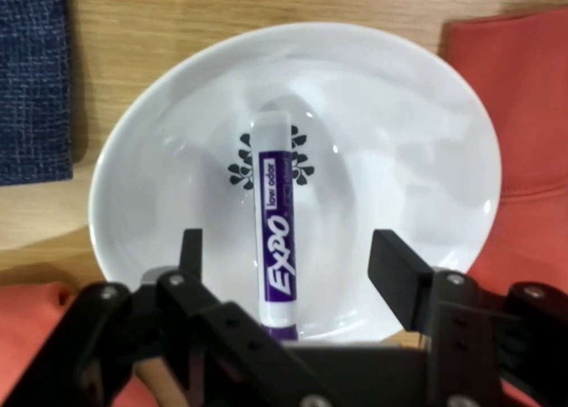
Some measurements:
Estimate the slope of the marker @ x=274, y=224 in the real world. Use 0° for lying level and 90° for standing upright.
28°.
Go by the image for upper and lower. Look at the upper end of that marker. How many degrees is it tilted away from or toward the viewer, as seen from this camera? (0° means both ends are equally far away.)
4° toward the viewer.
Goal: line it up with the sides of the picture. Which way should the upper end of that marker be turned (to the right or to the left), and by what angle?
Turn it 4° to the right.
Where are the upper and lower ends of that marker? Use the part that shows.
x=267, y=112 and x=282, y=340
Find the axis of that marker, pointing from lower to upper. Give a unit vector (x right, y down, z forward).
x=-0.06, y=-1.00, z=-0.01
